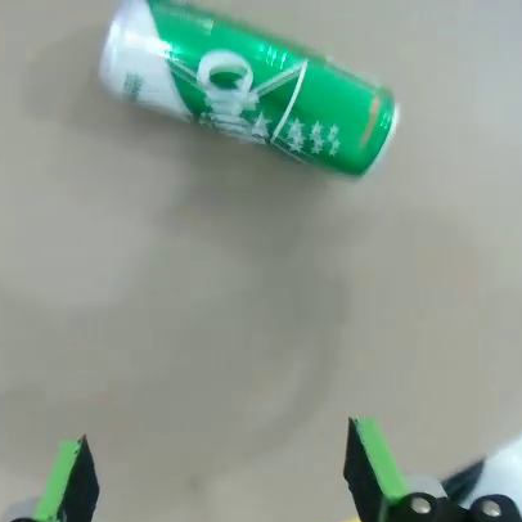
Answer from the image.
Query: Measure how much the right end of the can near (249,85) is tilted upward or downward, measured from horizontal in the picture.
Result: downward by 20°
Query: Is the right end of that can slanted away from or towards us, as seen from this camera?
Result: away from us
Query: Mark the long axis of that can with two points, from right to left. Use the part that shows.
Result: (387,145) and (106,40)
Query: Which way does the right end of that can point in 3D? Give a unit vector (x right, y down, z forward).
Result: (0.91, 0.30, 0.27)
